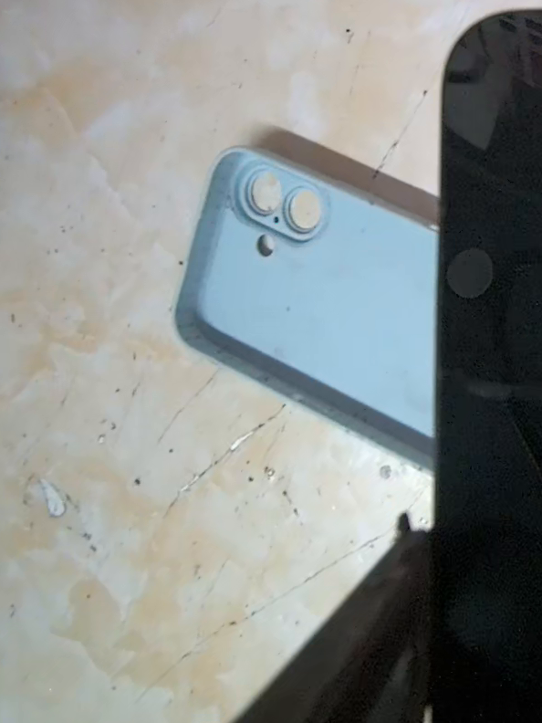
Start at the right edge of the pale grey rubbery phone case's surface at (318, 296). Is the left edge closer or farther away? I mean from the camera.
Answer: Farther away.
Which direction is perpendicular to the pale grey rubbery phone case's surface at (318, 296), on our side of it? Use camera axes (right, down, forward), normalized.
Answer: x=-0.66, y=0.12, z=-0.74
